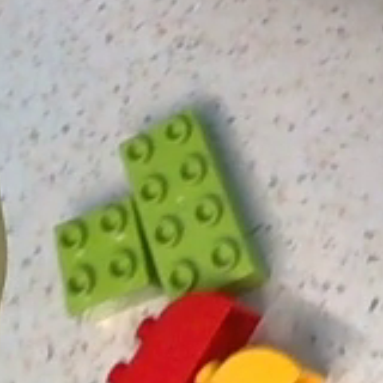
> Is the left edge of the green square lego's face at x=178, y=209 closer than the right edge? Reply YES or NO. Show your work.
Normal (right, down, forward): [-0.35, -0.24, -0.91]
Result: NO
